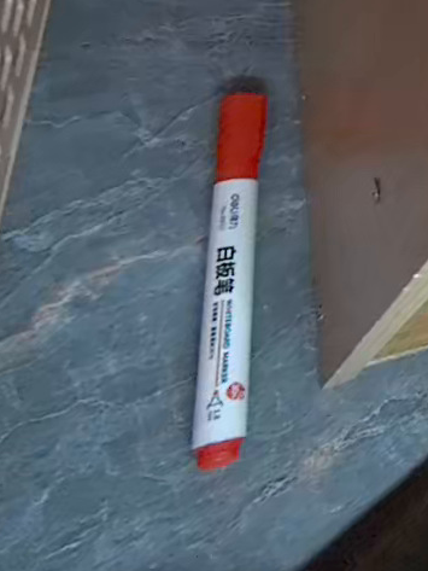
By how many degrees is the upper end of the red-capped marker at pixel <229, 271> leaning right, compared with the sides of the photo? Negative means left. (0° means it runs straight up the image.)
4

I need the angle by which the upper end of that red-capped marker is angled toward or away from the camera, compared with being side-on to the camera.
13° away

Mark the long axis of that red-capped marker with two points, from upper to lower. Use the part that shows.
<243, 92> and <215, 469>

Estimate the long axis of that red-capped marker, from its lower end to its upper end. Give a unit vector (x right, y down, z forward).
(-0.03, -0.98, 0.21)

